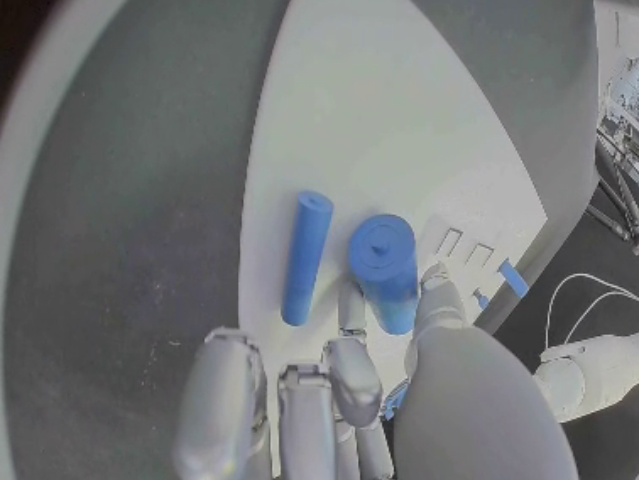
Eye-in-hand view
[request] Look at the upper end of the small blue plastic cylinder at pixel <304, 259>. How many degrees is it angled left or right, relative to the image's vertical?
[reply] right by 11°
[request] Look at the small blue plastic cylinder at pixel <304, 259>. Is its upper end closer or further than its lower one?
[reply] closer
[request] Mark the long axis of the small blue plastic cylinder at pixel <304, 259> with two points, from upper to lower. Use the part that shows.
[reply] <319, 193> and <292, 325>
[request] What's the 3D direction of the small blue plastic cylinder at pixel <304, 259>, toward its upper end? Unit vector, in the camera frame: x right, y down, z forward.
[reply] (0.25, -0.84, -0.47)
